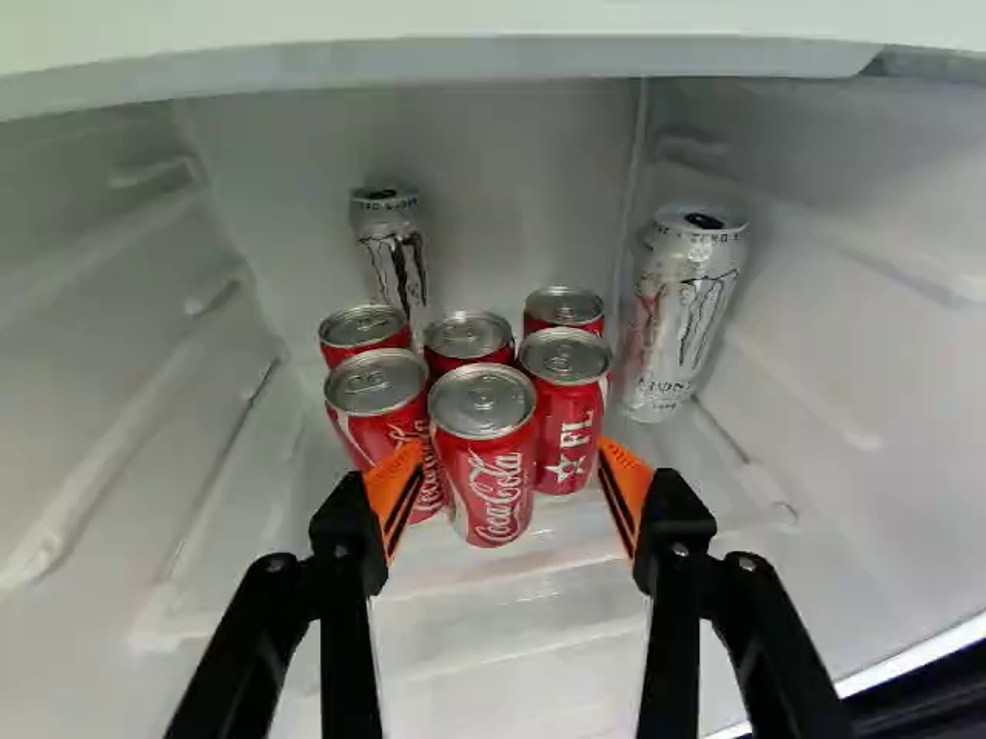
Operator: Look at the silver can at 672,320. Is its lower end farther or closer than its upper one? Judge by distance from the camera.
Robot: Farther
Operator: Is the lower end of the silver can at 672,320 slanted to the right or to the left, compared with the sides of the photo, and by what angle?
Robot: Left by 17 degrees
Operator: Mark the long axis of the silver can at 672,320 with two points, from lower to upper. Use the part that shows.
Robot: 642,421 and 707,204
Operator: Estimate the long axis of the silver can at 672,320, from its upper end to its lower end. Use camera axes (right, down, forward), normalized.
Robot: x=0.04, y=0.81, z=0.59
